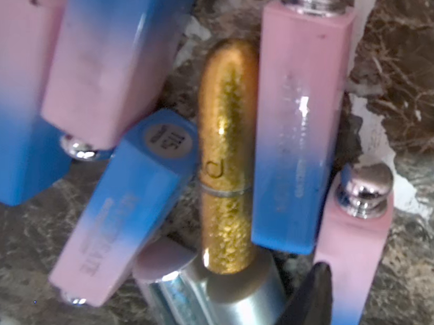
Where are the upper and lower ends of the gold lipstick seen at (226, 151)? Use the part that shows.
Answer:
(230, 38) and (223, 275)
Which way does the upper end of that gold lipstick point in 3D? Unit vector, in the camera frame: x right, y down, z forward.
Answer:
[-0.02, -0.82, -0.57]
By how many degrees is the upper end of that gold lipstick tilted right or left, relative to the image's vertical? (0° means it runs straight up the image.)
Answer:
2 degrees right
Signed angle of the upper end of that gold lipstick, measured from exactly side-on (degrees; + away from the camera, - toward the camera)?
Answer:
-36
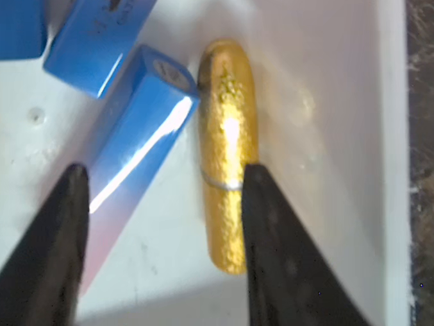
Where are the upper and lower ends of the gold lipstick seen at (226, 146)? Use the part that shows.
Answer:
(230, 40) and (221, 273)
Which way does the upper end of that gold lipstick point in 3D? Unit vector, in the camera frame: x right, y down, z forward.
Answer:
[0.06, -0.87, -0.49]
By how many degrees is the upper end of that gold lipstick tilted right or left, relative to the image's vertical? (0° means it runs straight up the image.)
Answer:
2 degrees right
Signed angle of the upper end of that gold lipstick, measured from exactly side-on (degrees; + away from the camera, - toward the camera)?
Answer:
-29
